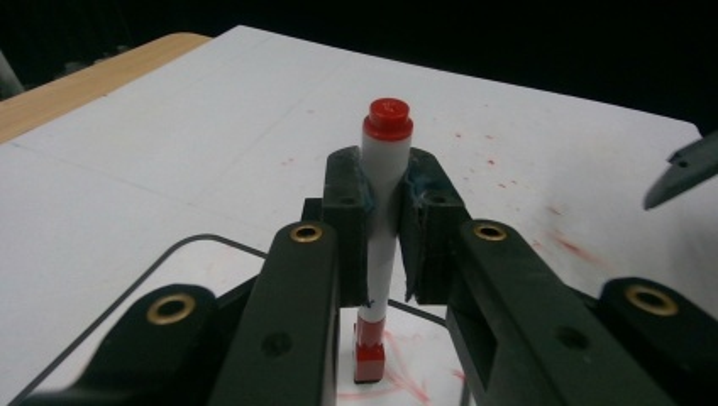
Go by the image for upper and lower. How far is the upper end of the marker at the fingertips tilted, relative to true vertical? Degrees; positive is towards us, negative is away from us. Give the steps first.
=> Ends: upper x=393, y=98; lower x=367, y=384
Axis, lower to upper (right, down, forward): x=0.05, y=-0.88, z=-0.47
Up: x=0.07, y=-0.73, z=-0.68
Result: -14
